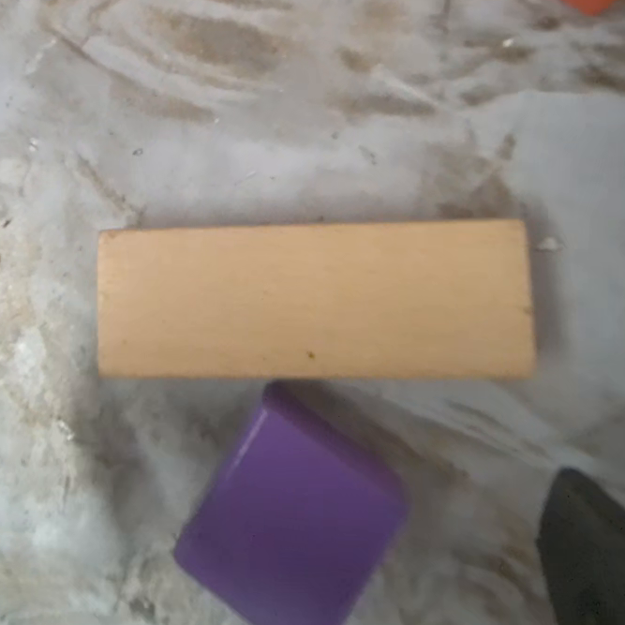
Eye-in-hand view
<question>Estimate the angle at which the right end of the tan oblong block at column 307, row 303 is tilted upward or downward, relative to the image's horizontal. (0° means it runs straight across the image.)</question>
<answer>0°</answer>
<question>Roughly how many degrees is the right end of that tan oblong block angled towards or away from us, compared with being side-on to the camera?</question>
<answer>towards by 2°</answer>
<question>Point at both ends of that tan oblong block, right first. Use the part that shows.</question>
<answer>column 534, row 302 and column 96, row 303</answer>
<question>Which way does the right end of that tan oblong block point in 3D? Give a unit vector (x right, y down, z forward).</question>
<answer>x=1.00, y=-0.01, z=-0.02</answer>
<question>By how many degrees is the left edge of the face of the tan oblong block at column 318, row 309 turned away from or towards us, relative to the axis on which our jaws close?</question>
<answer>away by 9°</answer>
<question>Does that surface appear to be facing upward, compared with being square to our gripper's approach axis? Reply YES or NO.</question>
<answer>YES</answer>
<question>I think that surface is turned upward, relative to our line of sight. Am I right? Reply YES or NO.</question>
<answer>NO</answer>
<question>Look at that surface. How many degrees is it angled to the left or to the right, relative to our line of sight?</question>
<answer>left by 1°</answer>
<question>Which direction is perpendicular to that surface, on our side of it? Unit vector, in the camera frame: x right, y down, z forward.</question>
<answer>x=-0.02, y=0.16, z=-0.99</answer>
